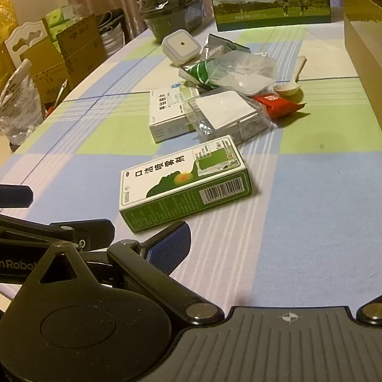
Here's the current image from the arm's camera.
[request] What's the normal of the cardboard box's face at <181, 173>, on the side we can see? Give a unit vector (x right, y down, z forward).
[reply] (-0.30, -0.70, -0.65)
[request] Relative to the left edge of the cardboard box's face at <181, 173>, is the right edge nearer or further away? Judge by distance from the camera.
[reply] Nearer
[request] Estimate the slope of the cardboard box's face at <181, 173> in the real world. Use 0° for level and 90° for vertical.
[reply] 1 deg
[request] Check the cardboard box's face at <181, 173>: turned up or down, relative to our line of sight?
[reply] Up
